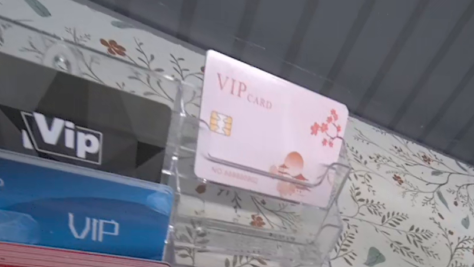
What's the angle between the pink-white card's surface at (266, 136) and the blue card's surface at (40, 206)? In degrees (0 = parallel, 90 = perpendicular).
23 deg.

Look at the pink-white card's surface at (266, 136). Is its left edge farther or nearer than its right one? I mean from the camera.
Nearer.

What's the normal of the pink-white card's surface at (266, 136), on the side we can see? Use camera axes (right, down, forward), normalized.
[0.31, 0.02, -0.95]

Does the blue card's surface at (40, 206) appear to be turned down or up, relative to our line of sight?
Down.

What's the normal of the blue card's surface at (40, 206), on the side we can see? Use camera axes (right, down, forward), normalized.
[0.20, 0.39, -0.90]

